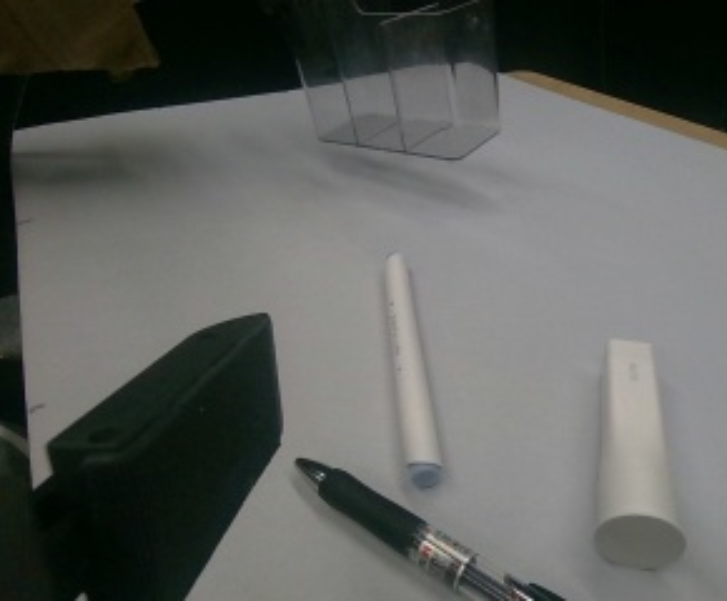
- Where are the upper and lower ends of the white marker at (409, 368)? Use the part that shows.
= (392, 254) and (426, 487)
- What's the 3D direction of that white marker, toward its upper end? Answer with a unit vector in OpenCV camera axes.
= [-0.03, -0.57, 0.82]
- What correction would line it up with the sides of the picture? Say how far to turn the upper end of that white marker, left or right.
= Turn it 8° right
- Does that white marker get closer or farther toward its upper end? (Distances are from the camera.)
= Farther
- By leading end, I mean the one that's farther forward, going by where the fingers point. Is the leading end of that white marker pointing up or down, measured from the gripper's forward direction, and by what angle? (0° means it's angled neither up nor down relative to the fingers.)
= 17° up
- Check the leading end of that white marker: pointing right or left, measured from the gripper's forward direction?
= Left
